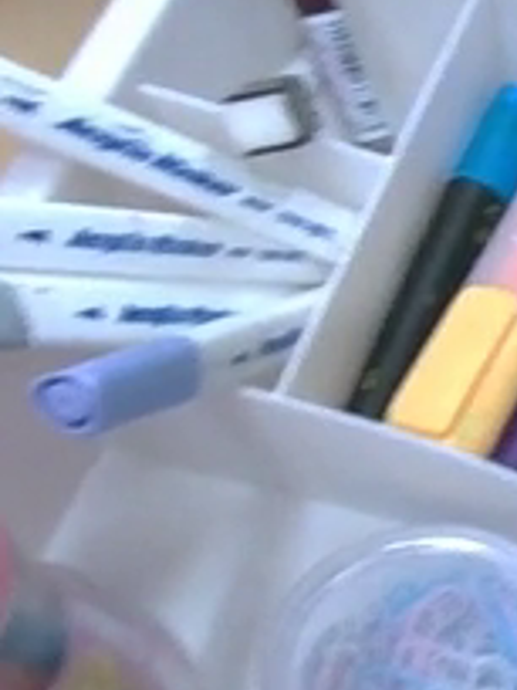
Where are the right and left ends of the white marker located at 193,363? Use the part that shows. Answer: 329,315 and 43,416
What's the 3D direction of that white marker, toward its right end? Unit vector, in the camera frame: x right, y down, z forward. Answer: [0.49, -0.22, 0.84]
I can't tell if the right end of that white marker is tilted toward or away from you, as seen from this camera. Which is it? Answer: away
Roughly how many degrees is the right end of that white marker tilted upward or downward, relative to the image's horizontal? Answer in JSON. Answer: {"direction": "up", "degrees": 20}
